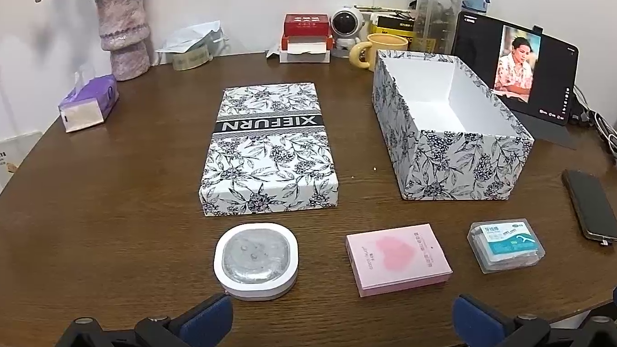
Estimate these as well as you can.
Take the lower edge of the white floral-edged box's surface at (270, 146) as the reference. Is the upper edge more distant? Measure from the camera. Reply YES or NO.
YES
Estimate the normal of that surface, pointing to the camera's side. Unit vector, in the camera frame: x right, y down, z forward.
[0.00, -0.78, -0.62]
